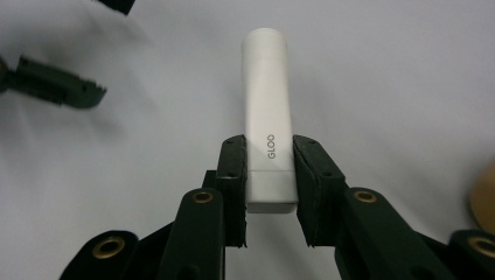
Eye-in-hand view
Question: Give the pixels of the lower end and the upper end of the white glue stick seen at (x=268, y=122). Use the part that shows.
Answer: (x=272, y=213) and (x=263, y=28)

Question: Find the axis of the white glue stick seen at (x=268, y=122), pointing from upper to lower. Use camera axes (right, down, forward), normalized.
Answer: [0.01, 0.92, -0.38]

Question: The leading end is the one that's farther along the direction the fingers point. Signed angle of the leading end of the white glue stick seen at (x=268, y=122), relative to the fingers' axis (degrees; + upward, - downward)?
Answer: 50

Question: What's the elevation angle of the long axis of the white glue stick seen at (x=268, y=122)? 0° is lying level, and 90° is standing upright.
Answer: 5 degrees

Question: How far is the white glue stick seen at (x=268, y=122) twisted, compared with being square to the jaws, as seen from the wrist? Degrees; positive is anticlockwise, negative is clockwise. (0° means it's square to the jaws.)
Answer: 1

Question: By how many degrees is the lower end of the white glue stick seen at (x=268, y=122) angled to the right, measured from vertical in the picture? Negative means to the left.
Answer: 3

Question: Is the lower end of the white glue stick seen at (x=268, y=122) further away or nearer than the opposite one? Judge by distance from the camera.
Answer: Nearer

